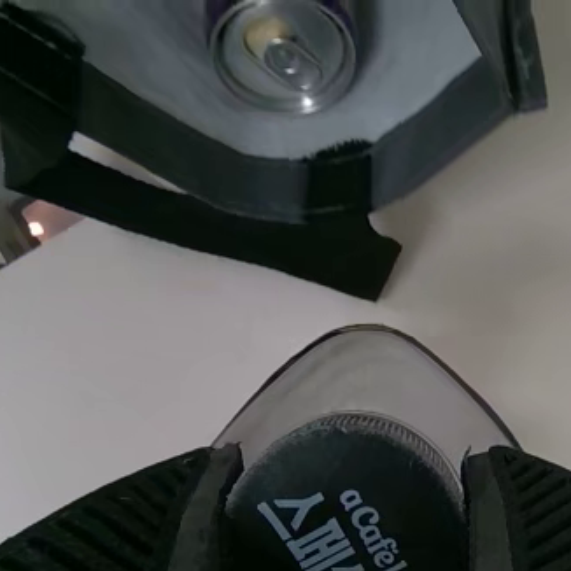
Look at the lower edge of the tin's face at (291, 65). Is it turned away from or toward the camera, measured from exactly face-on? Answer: away
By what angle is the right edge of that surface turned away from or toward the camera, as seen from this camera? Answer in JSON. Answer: {"direction": "away", "degrees": 6}
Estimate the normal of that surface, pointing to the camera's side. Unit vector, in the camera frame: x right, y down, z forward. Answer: [0.09, 0.76, -0.65]
